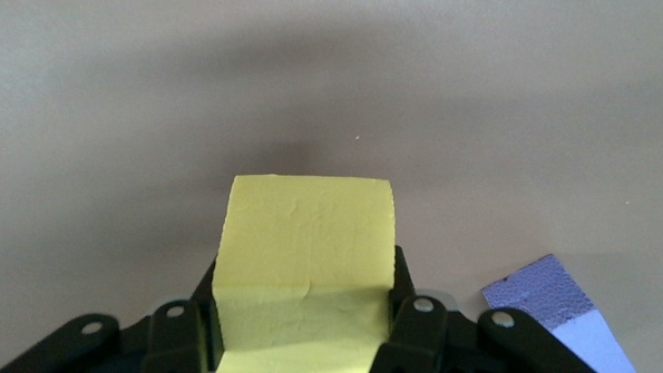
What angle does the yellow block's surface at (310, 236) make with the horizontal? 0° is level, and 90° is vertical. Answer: 59 degrees
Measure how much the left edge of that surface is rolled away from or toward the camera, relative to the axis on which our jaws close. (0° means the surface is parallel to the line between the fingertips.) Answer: Toward the camera by 1 degree
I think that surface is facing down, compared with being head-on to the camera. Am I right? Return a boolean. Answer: False
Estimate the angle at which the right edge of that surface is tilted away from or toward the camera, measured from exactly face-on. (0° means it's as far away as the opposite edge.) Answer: Toward the camera by 2 degrees
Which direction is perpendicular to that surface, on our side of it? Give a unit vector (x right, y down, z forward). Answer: (0.00, -0.59, -0.80)
